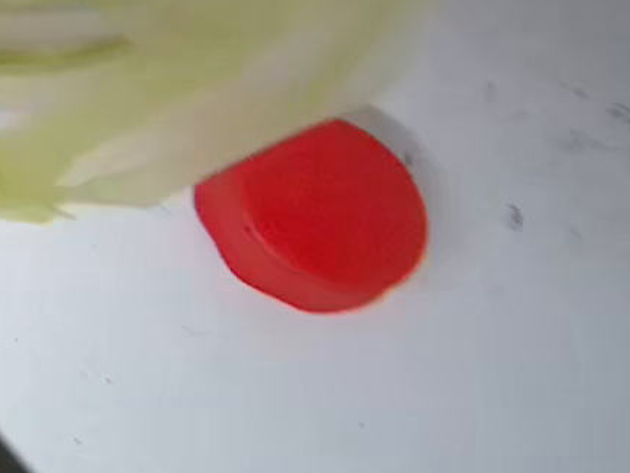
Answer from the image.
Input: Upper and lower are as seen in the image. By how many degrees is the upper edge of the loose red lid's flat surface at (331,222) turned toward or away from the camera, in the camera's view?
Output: 11 deg away
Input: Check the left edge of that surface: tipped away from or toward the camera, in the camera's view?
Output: toward
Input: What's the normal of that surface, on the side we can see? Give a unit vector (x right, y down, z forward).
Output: [0.41, -0.16, -0.90]
